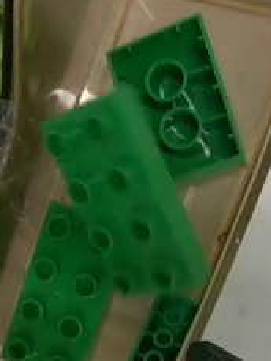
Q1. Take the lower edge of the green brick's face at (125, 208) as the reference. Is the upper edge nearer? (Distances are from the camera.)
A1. yes

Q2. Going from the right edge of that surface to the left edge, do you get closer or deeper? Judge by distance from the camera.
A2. deeper

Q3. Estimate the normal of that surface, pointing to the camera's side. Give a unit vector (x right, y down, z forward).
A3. x=-0.30, y=0.27, z=-0.92

